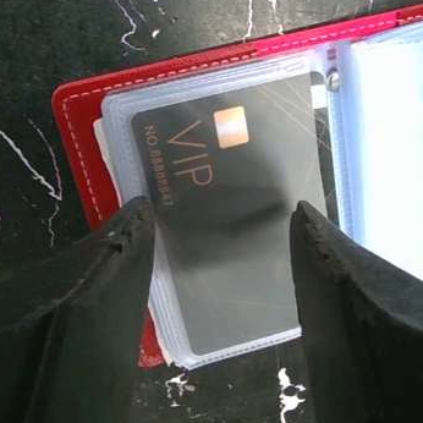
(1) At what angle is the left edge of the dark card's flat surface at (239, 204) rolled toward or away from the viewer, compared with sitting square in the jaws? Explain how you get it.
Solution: Normal (right, down, forward): (0.16, 0.47, -0.87)
Line between the fingertips: (1.00, 0.00, -0.03)
Result: toward by 11 degrees
